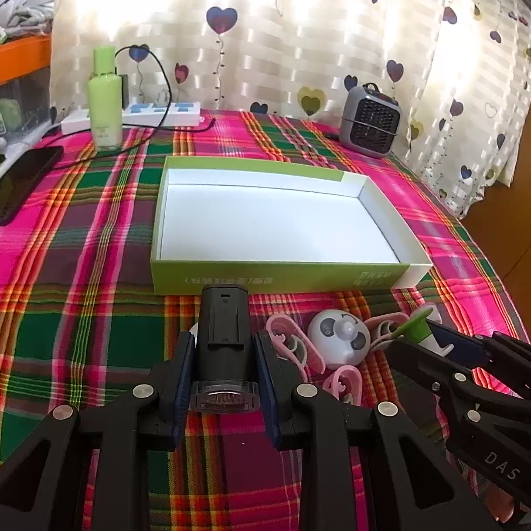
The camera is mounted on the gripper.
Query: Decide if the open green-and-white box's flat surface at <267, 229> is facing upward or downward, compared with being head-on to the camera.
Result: Up.
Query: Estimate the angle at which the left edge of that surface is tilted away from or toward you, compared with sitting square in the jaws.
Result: Toward by 5 deg.
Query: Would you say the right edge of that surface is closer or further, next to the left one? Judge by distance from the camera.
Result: Further.
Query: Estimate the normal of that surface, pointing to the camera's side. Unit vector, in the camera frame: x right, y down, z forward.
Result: [0.23, -0.64, -0.73]
